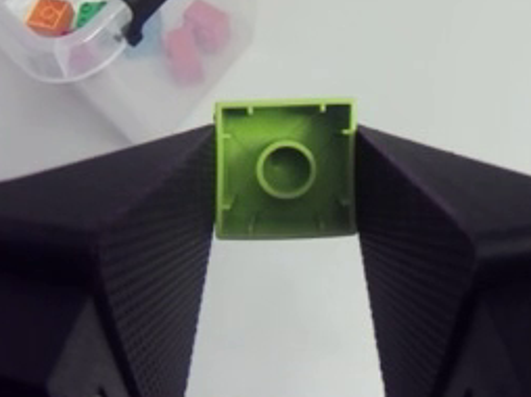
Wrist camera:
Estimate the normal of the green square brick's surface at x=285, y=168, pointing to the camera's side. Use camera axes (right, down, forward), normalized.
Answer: (-0.01, 0.27, -0.96)
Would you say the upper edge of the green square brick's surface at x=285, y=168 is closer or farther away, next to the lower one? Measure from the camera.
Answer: Closer.
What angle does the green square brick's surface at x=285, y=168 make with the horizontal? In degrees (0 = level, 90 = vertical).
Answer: 31°.
